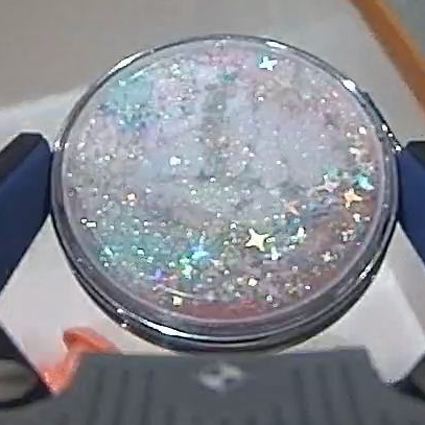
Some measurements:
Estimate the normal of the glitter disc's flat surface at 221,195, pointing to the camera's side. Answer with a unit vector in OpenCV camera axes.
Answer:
x=-0.01, y=-0.42, z=-0.91
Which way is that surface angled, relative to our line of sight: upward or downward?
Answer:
Upward.
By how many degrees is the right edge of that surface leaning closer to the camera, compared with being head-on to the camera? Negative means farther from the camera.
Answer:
0
